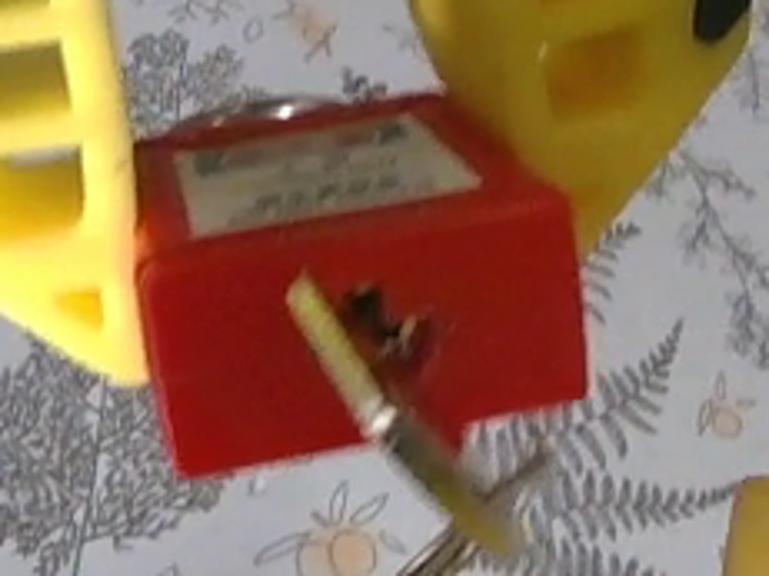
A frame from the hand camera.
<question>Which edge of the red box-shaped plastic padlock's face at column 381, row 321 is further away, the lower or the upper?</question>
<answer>Lower.</answer>
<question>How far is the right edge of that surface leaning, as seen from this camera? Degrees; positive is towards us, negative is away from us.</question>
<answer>-14</answer>
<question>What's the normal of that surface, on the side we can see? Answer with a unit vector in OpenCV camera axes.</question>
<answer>(0.22, 0.32, -0.92)</answer>
